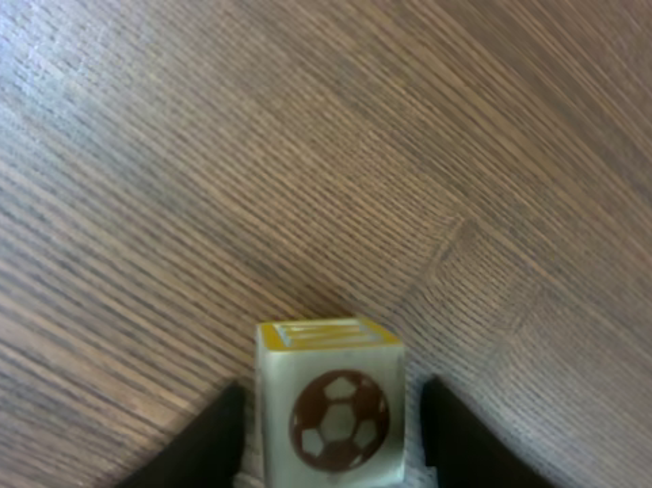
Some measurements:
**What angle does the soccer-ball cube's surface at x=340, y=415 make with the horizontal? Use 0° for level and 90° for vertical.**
2 degrees.

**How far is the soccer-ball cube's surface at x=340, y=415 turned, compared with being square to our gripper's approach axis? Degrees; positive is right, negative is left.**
17

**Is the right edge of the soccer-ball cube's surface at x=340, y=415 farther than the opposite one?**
Yes.

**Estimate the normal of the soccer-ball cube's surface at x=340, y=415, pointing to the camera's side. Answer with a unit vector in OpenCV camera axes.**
[0.23, 0.02, -0.97]

